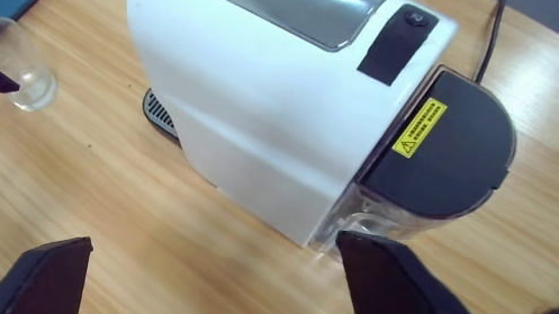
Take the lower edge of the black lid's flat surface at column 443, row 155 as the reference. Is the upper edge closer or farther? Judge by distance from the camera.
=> farther
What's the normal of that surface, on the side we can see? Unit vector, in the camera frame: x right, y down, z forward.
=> (0.05, -0.47, -0.88)
